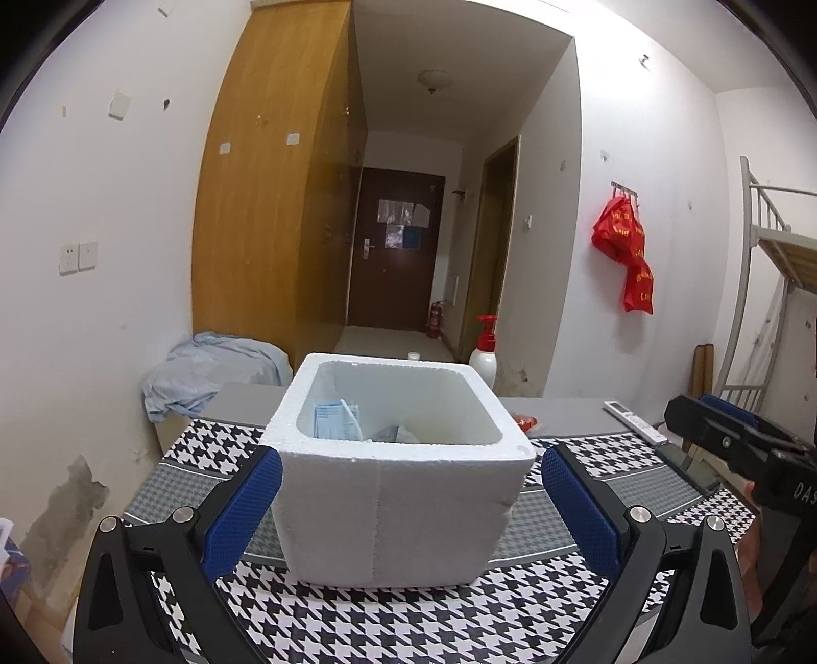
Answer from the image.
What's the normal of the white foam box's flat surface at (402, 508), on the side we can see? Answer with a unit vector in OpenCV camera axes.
[0.15, 0.26, -0.95]
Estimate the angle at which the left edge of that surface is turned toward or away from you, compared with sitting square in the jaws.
8 degrees toward me
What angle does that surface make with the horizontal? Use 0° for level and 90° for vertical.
89 degrees
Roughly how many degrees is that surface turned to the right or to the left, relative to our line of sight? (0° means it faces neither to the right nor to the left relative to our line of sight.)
11 degrees to the right
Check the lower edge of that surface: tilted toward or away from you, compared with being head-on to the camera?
away from me
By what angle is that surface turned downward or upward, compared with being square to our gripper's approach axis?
4 degrees downward
